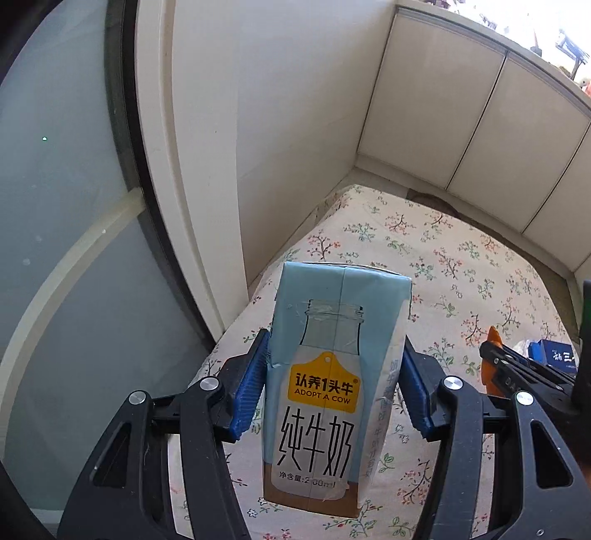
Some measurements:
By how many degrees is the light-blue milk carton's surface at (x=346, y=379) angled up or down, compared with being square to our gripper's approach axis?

up by 28 degrees

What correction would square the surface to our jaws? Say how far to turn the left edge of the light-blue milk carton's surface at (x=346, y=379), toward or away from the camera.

turn it toward the camera by 5 degrees

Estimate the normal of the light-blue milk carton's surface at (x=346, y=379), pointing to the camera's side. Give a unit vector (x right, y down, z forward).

(-0.22, -0.22, -0.95)

